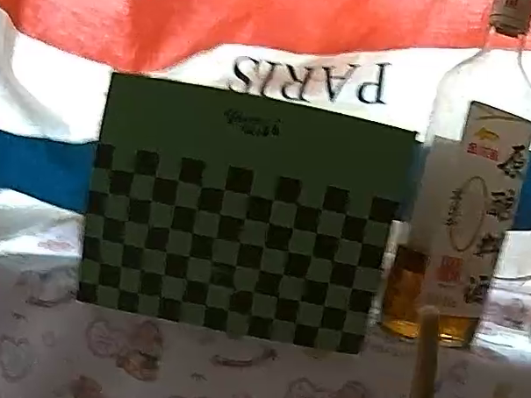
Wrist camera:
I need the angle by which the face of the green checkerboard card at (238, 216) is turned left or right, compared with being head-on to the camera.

6° left.

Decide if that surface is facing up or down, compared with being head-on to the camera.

Down.

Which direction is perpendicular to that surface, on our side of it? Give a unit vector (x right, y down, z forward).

x=-0.06, y=0.13, z=-0.99

